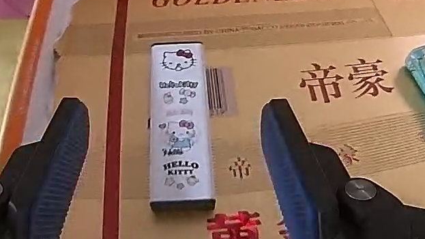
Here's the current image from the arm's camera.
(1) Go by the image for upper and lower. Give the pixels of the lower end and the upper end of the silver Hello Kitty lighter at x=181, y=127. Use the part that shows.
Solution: x=184, y=211 and x=177, y=43
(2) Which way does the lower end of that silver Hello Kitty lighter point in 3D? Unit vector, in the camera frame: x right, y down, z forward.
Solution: (0.08, 0.88, -0.48)
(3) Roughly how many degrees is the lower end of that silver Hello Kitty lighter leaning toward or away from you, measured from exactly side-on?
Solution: toward me by 29°
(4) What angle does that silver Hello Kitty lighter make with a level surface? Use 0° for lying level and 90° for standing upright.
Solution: 4°
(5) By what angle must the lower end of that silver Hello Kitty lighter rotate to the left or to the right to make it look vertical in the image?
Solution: turn it to the left by 3°
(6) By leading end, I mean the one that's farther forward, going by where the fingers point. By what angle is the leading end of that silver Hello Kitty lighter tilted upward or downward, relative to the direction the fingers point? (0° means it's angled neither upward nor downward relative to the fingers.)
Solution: upward by 30°
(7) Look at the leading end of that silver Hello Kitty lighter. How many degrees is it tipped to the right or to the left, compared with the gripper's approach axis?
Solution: to the left by 2°
